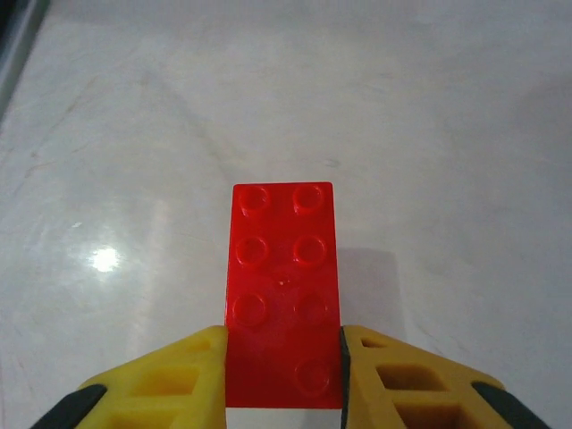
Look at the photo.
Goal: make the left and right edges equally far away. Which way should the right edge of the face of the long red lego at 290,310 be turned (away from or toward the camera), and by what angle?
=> Turn it away from the camera by 2 degrees.
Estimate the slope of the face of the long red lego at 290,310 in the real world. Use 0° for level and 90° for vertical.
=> 2 degrees.
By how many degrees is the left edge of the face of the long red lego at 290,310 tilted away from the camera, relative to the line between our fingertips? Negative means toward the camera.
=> 3
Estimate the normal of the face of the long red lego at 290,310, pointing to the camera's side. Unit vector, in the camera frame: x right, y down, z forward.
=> x=-0.05, y=-0.33, z=-0.94
